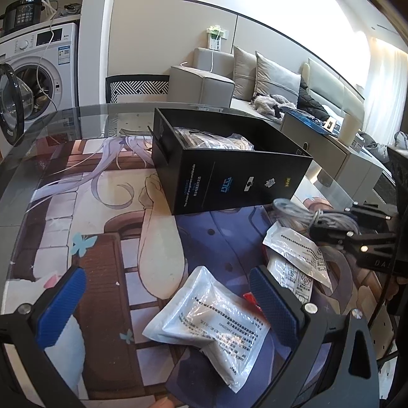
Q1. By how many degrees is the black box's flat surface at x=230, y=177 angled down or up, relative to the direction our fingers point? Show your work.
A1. Normal (right, down, forward): [0.35, 0.68, -0.65]
Fingers: [-0.19, -0.23, 0.95]
Result: Down by 30 degrees.

